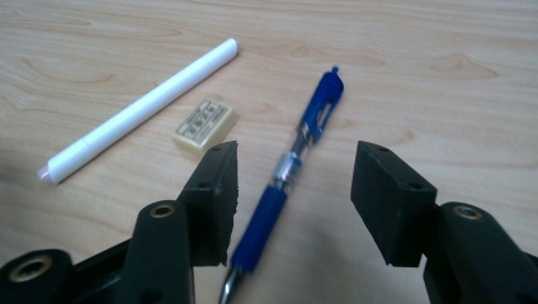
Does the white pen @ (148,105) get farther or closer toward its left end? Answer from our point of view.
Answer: Closer.
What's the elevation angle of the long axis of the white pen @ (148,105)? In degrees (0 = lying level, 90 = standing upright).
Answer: 0 degrees.
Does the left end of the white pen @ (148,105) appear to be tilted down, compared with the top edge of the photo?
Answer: Yes.
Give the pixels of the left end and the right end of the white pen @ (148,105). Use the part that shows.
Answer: (41,179) and (237,43)
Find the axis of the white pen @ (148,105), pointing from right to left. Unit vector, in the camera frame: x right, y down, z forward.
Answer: [-0.68, 0.64, -0.36]
